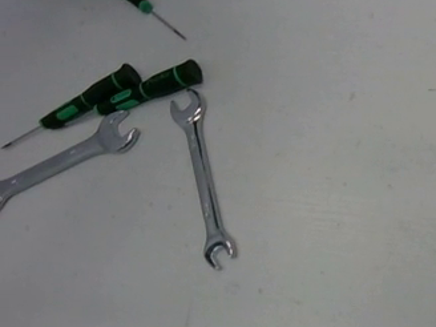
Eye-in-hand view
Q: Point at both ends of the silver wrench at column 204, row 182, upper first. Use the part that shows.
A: column 184, row 89 and column 223, row 268
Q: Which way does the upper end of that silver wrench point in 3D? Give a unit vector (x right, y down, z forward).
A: (-0.16, -0.88, 0.45)
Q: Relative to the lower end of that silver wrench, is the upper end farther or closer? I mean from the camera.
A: Farther
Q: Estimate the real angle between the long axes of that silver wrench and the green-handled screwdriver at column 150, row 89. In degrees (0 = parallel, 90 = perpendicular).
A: 85°
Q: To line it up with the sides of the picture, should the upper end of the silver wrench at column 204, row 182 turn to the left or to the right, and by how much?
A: Turn it right by 12°
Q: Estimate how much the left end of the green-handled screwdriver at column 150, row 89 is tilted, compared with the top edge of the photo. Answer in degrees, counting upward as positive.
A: -22
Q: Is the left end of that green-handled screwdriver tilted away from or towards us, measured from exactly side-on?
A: Away
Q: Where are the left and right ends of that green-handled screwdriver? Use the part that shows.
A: column 96, row 111 and column 201, row 69
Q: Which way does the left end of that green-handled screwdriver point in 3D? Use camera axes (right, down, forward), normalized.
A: (-0.79, 0.31, 0.52)
